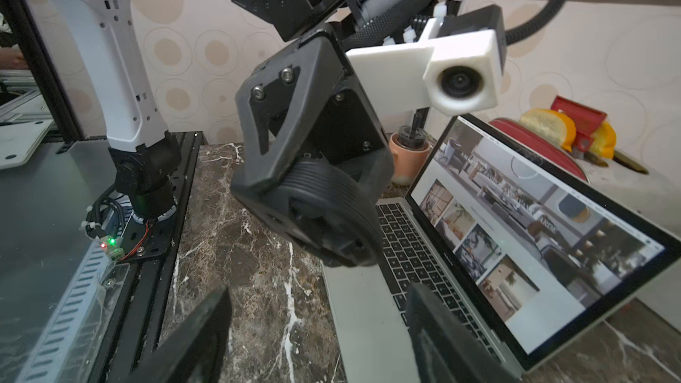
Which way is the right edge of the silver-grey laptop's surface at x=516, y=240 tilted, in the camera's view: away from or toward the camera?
toward
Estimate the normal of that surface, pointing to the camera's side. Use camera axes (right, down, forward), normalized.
[-0.88, -0.13, -0.45]
